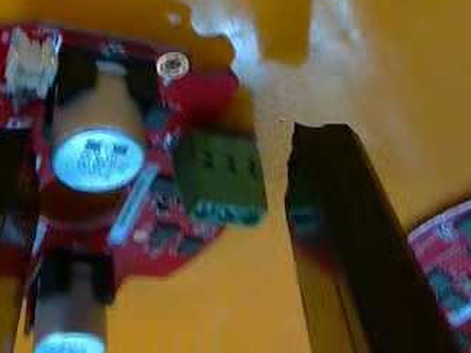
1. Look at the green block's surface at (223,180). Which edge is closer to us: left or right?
Left
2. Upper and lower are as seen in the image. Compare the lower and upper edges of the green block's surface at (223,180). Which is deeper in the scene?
Upper
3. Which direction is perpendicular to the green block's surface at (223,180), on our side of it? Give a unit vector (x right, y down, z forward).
x=0.43, y=-0.36, z=-0.83
